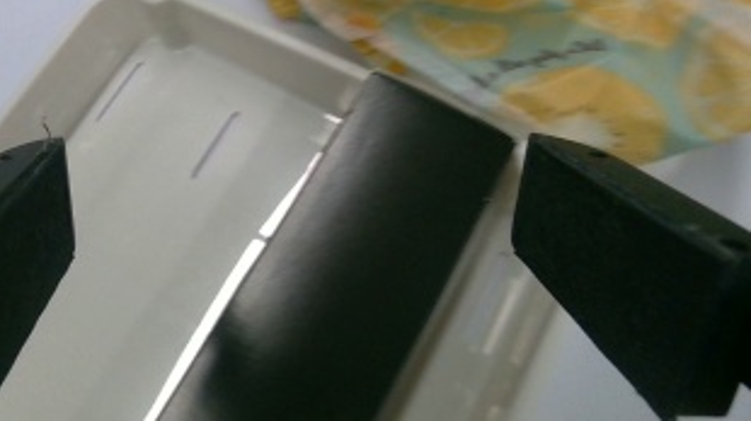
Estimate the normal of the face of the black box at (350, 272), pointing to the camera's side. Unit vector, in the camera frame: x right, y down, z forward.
x=0.08, y=-0.24, z=-0.97
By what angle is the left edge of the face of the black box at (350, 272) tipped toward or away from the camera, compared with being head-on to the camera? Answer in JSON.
{"direction": "toward", "degrees": 2}
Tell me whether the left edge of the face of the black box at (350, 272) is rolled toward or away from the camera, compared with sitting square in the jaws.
away
